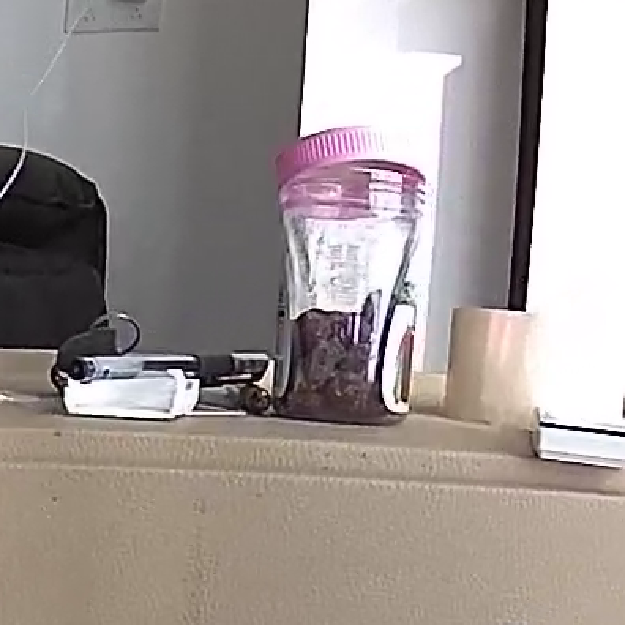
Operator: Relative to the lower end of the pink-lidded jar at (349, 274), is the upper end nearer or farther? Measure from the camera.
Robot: Farther.
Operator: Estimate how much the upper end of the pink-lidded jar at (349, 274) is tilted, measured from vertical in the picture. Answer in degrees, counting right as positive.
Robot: 2
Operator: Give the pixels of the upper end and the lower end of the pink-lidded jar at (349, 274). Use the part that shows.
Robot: (354, 126) and (343, 422)
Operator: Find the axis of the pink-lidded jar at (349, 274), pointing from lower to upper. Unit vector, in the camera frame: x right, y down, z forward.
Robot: [0.05, -0.97, 0.26]
